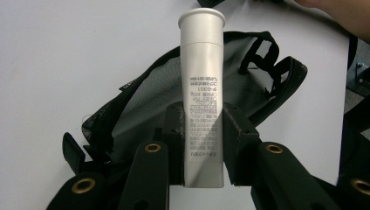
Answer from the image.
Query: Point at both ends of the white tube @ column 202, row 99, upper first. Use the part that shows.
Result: column 201, row 8 and column 203, row 188
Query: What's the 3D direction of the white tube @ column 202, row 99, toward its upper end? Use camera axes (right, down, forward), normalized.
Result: [0.00, -0.99, 0.12]
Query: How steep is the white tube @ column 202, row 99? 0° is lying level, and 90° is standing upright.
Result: 18°
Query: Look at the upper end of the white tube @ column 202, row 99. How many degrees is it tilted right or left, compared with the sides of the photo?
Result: 1° left
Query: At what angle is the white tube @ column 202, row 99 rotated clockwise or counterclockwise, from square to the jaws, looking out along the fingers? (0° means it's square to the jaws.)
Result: 0°
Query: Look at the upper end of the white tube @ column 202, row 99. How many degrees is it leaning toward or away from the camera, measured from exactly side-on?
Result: 11° away from the camera
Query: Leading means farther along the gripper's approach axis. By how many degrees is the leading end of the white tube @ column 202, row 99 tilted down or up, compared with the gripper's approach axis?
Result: 65° up
